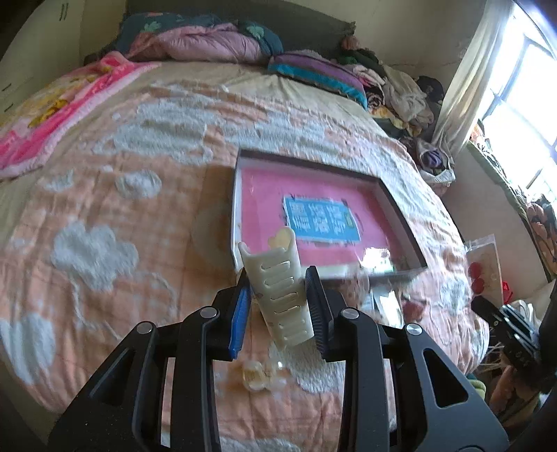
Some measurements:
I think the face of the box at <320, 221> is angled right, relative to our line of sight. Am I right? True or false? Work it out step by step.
Normal (right, down, forward): (0.27, -0.61, -0.75)
Result: True.
